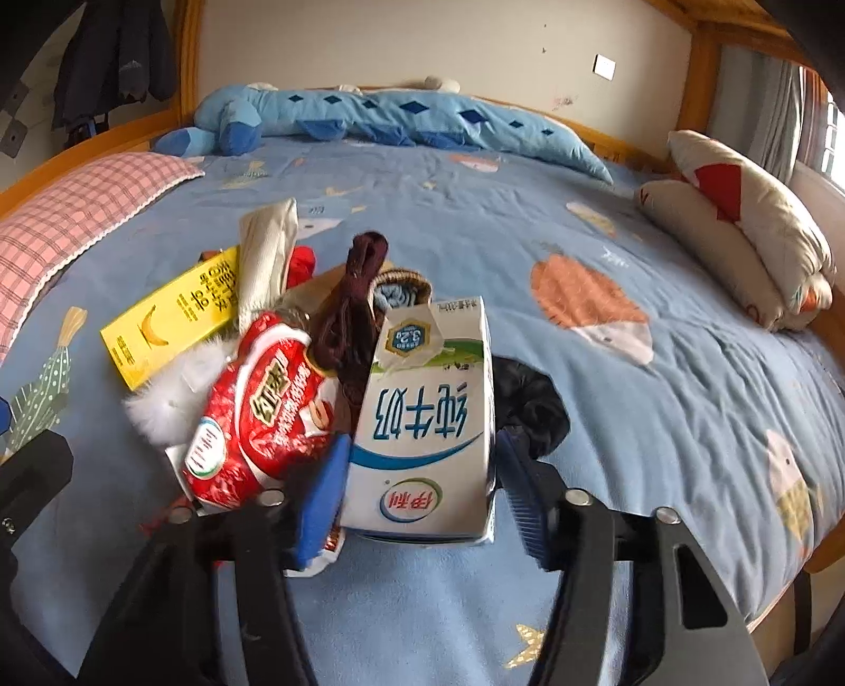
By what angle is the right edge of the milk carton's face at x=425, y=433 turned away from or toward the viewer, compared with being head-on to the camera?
toward the viewer by 13 deg

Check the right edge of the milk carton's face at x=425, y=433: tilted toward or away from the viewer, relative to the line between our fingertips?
toward the viewer

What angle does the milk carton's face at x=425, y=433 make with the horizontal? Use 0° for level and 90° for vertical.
18 deg

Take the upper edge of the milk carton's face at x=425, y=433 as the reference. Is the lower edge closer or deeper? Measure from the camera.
closer

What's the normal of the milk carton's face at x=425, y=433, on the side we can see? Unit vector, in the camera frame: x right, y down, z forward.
x=-0.20, y=-0.68, z=-0.70

